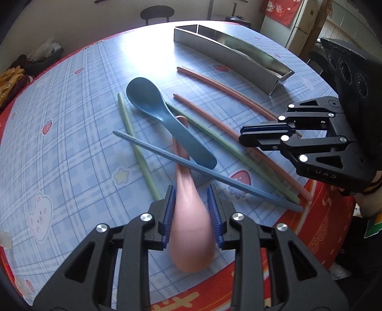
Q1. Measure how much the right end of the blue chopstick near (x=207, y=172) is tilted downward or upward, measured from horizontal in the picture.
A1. downward by 23 degrees

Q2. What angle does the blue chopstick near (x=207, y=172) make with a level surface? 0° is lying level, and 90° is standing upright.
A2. 2 degrees

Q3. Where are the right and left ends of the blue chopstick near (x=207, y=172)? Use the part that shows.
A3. (x=302, y=210) and (x=113, y=130)

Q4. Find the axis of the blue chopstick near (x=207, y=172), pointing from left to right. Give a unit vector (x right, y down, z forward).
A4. (0.92, 0.39, -0.07)

